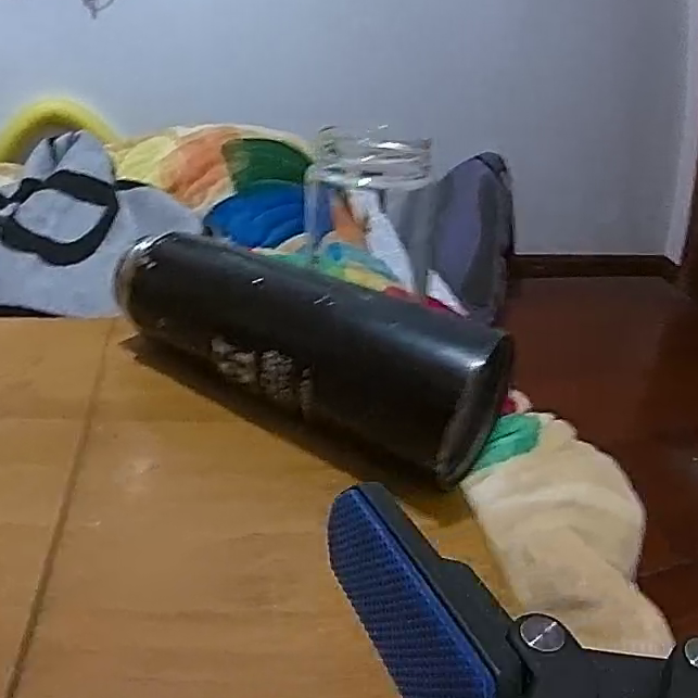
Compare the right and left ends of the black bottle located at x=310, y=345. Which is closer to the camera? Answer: Right
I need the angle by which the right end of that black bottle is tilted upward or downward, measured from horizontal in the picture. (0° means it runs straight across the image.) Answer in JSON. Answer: {"direction": "down", "degrees": 23}
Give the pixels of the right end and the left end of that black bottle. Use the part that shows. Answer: x=495, y=427 and x=120, y=266
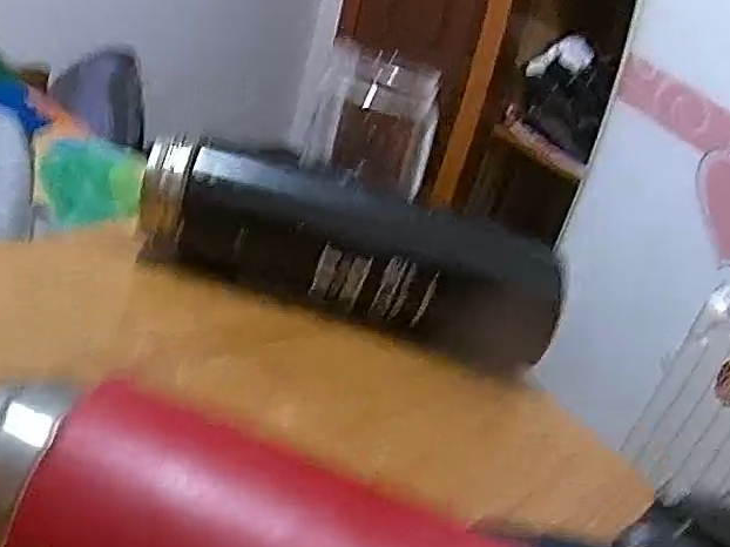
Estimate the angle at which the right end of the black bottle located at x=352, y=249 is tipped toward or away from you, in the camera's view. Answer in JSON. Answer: {"direction": "away", "degrees": 7}
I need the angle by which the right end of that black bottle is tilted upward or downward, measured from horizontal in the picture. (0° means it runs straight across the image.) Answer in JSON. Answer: {"direction": "down", "degrees": 20}
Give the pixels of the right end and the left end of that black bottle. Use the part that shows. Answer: x=554, y=332 and x=142, y=184
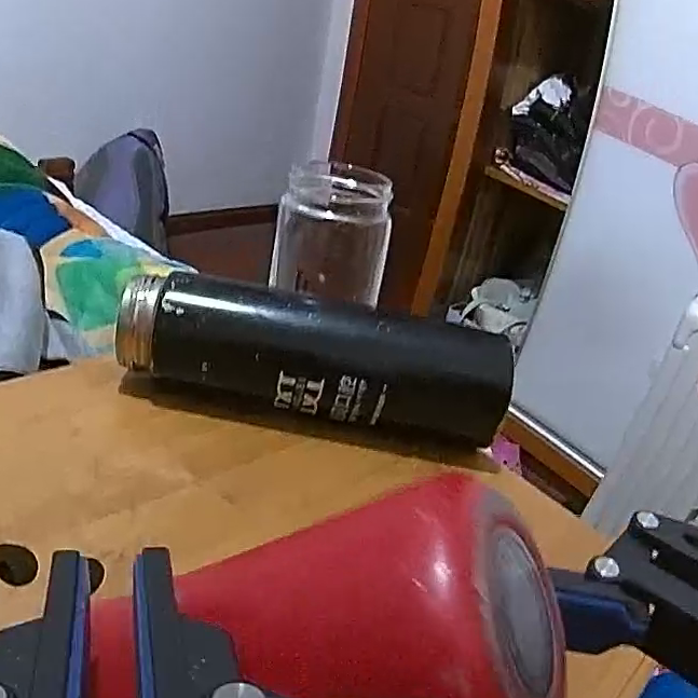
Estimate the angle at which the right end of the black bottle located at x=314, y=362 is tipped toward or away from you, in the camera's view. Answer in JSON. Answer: {"direction": "away", "degrees": 4}
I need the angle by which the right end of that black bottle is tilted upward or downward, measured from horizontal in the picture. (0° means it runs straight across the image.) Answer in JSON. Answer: {"direction": "down", "degrees": 14}
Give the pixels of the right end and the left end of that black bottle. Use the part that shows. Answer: x=508, y=412 and x=118, y=317
